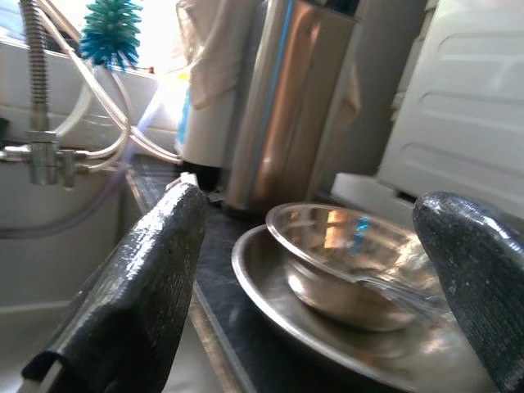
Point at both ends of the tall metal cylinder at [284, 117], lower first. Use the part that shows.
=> [256, 216] and [317, 4]
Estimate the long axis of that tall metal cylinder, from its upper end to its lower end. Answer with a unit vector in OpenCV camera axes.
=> (-0.27, 0.93, 0.23)
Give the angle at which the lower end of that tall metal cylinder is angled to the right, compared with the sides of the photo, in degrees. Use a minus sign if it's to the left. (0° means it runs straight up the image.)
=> -16
